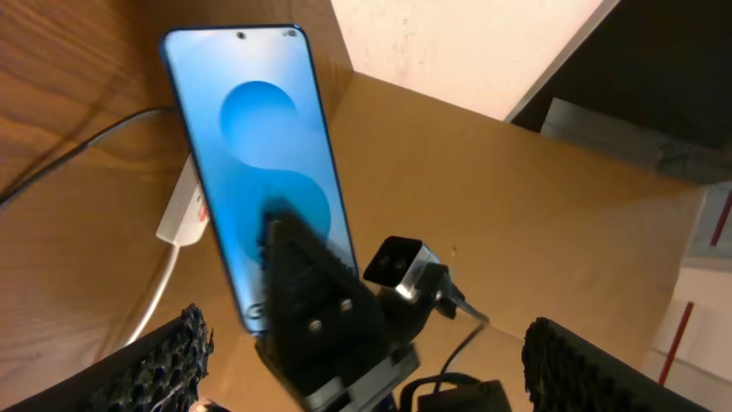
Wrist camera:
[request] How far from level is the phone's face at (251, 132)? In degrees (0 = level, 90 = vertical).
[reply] 55 degrees
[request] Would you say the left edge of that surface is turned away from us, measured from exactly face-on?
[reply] No
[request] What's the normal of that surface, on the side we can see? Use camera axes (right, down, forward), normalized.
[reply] (0.46, 0.10, -0.88)
